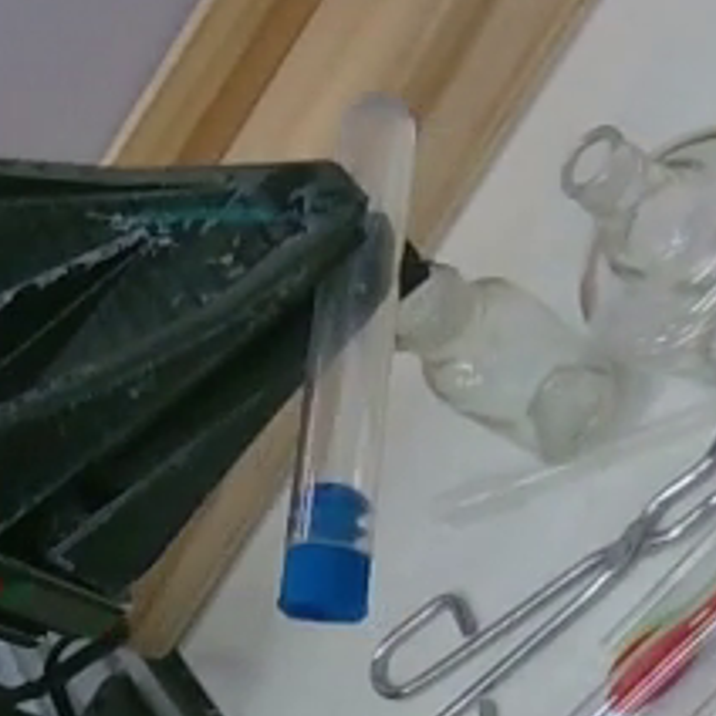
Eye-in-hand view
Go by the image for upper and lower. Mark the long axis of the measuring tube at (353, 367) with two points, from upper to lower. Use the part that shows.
(396, 99) and (313, 621)

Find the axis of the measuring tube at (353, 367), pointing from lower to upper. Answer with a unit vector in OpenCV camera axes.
x=0.16, y=-0.91, z=0.39

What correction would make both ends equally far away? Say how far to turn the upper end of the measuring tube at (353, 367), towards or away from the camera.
turn it towards the camera by 23 degrees

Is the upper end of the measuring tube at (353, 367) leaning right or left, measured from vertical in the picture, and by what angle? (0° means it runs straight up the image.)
right by 9 degrees

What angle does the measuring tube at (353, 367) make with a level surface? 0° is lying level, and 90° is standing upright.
5 degrees

